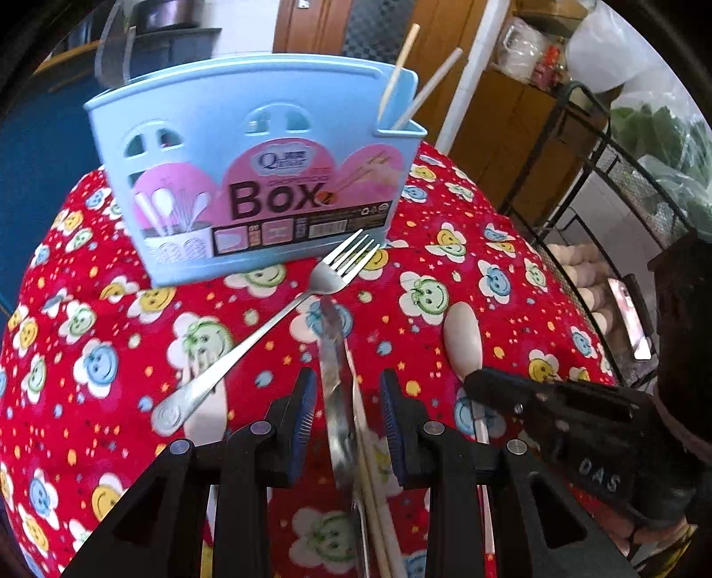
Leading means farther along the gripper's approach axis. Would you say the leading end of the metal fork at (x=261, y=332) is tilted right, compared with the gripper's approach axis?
Yes

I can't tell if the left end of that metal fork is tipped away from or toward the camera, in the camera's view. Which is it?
Toward

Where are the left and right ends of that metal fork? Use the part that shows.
(x=154, y=430) and (x=375, y=239)

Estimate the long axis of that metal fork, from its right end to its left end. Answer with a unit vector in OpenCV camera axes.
x=-0.61, y=0.56, z=-0.56

